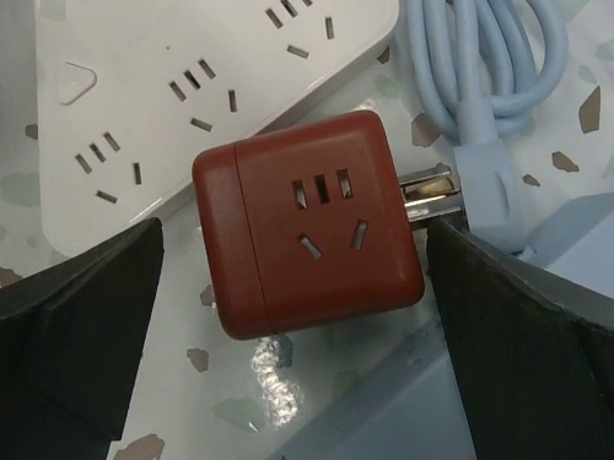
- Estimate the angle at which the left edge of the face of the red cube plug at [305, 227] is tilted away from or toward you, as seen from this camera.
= 7° away from me
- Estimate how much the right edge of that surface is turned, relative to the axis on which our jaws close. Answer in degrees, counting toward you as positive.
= 8
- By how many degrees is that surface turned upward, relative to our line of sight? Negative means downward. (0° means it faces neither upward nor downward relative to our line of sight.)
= 2
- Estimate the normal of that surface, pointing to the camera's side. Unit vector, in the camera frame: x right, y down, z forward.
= [-0.12, -0.03, -0.99]
